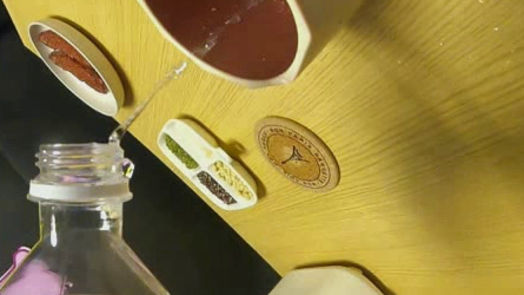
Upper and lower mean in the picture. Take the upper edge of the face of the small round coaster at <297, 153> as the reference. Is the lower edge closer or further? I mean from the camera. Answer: Further
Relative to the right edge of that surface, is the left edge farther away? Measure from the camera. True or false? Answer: True
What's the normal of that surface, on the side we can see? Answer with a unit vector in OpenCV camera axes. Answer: (-0.65, 0.63, -0.43)
